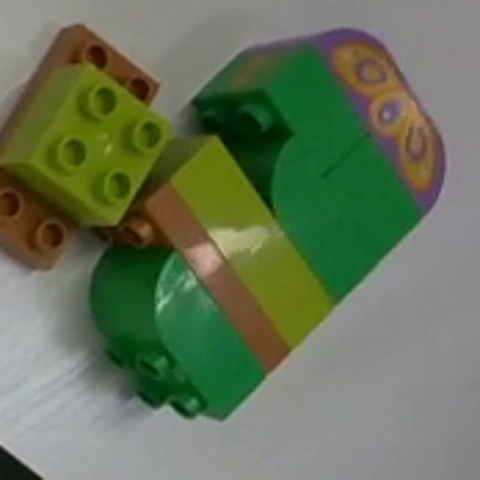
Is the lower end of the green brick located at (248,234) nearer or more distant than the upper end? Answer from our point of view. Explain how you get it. Ends: lower (319,333); upper (180,138)
Axis, upper to lower (right, down, forward): x=0.50, y=0.75, z=0.44
Result: more distant
